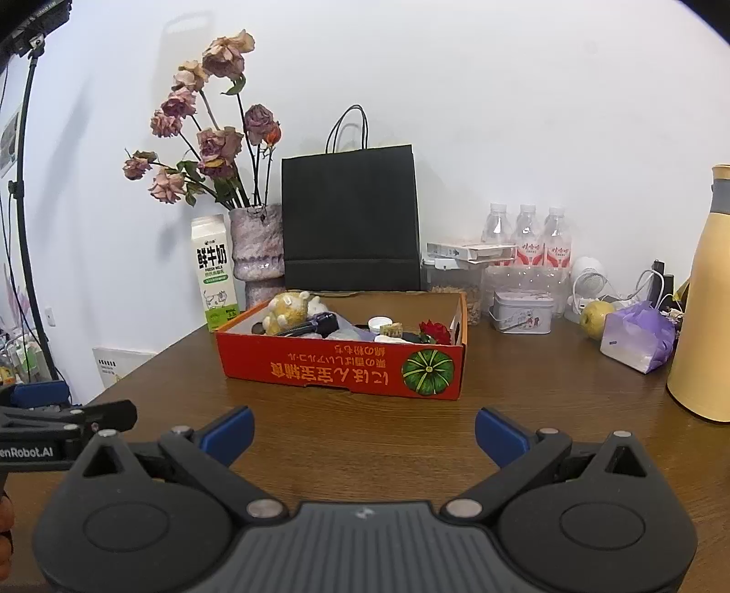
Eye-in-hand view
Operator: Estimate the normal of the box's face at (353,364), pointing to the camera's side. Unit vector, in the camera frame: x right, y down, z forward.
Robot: [-0.25, 0.30, -0.92]
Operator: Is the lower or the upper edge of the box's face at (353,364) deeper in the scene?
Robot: The lower edge
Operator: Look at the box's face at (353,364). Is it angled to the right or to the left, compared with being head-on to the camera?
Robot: To the left
